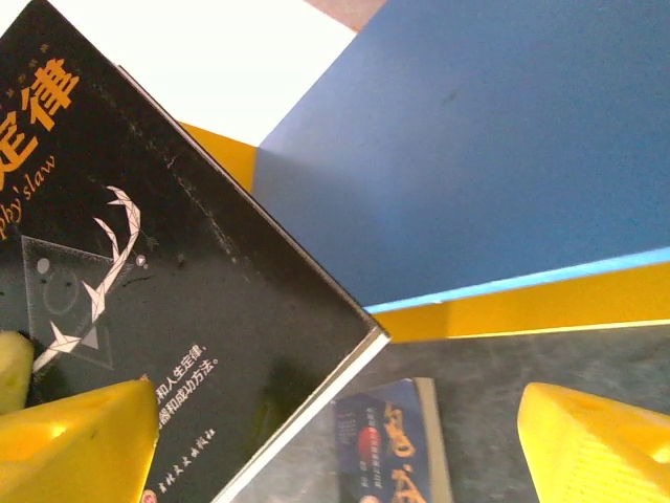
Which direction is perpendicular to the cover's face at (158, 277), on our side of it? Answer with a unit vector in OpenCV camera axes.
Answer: [-0.34, -0.12, -0.93]
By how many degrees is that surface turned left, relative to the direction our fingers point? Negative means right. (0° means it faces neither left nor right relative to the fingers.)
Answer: 23
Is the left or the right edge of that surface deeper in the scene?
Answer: The left edge.
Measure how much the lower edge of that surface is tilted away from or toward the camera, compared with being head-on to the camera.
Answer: Toward the camera by 5°.
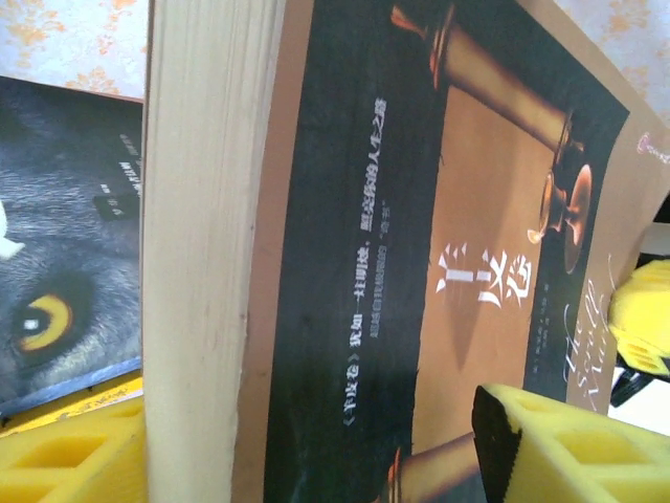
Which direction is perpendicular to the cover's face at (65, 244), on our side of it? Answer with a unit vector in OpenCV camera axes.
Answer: [0.60, -0.60, -0.54]
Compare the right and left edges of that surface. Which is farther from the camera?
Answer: The right edge.
